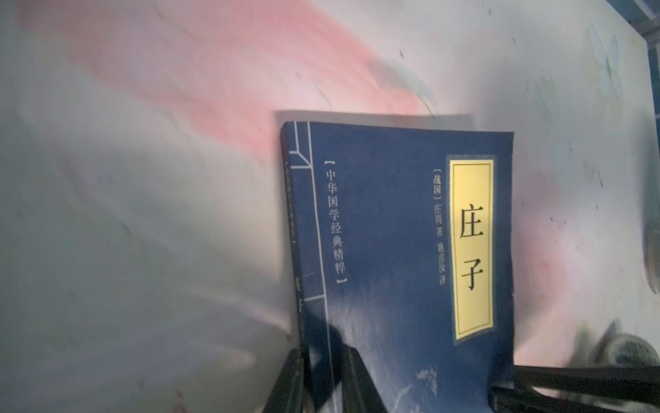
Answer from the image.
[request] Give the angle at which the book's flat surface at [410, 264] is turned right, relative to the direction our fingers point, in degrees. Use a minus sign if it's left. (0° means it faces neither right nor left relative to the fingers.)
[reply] 27
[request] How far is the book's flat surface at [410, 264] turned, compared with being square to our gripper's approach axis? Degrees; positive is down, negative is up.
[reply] -27
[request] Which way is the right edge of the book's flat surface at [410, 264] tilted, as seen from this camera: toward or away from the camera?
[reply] Away from the camera
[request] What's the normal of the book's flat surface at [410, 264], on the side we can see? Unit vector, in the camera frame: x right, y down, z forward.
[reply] [0.44, -0.05, -0.90]
